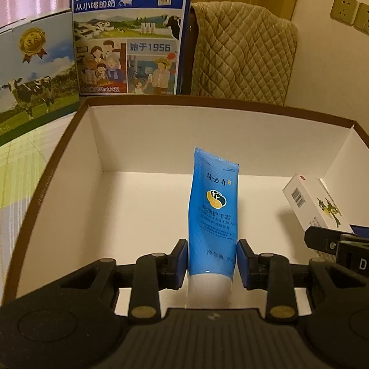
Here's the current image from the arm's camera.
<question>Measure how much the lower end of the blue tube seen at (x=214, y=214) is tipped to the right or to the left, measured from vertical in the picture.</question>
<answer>To the left by 2°.</answer>
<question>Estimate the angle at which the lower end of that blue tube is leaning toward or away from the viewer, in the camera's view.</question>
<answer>Toward the viewer by 41°.</answer>
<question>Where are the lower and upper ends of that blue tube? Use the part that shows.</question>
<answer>(x=212, y=279) and (x=217, y=147)</answer>
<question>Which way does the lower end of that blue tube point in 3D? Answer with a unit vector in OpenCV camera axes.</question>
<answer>x=-0.12, y=0.71, z=-0.69</answer>
